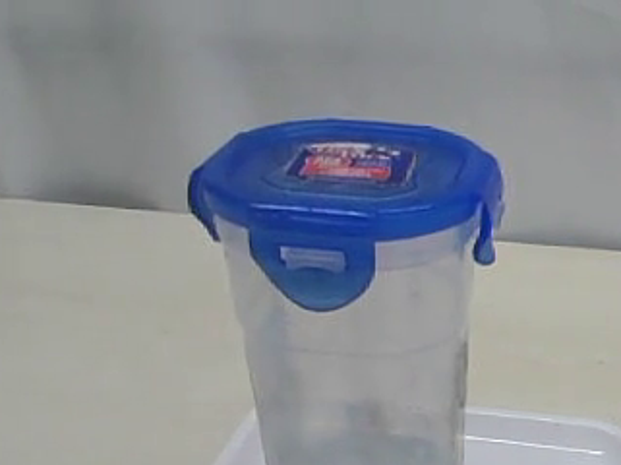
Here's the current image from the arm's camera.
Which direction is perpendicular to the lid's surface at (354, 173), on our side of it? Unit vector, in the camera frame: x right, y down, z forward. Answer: [-0.04, -0.92, -0.39]
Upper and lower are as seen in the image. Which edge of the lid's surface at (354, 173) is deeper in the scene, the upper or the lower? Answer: The upper edge
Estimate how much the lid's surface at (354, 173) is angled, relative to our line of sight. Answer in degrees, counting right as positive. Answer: -3
